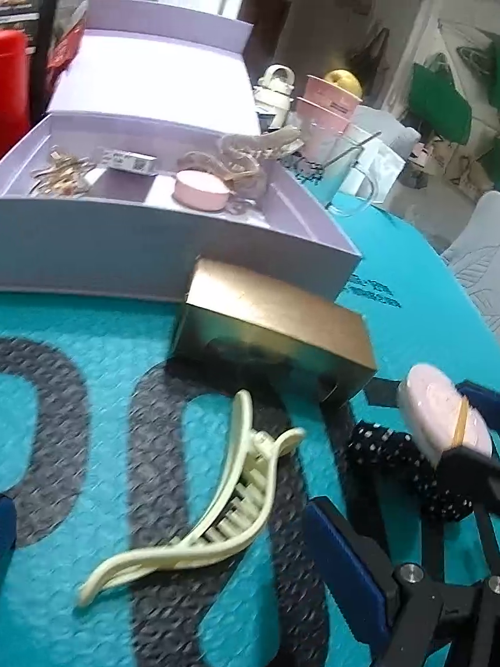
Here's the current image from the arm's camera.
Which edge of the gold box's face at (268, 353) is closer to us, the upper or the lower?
The upper edge.

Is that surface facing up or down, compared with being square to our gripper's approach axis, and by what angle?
40 degrees down.

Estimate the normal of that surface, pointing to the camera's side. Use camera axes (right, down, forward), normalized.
x=-0.04, y=0.69, z=-0.73

